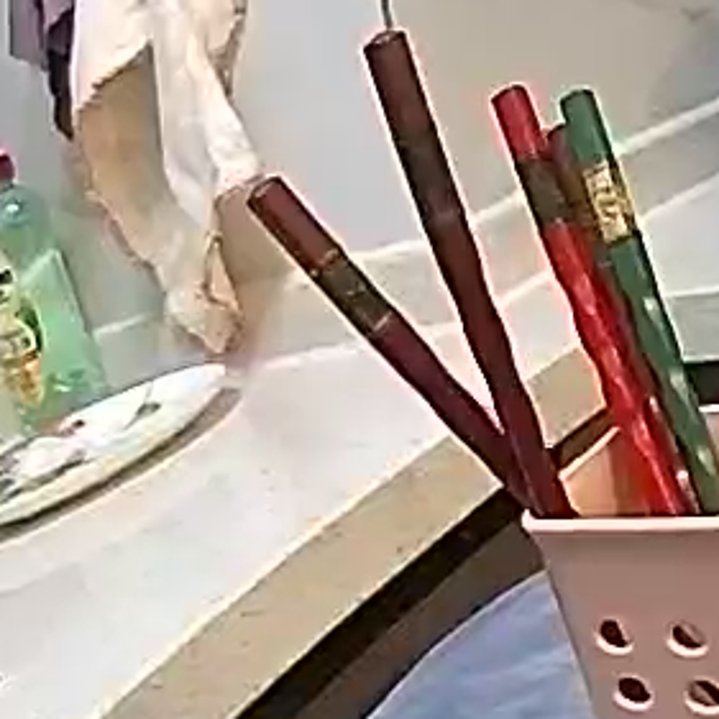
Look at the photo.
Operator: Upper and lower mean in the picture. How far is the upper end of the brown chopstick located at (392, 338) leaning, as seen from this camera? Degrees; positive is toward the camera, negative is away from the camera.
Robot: 14
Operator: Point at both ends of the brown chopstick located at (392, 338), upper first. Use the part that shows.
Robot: (255, 184) and (532, 493)
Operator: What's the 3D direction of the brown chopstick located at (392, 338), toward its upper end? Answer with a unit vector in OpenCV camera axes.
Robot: [-0.67, -0.70, -0.23]
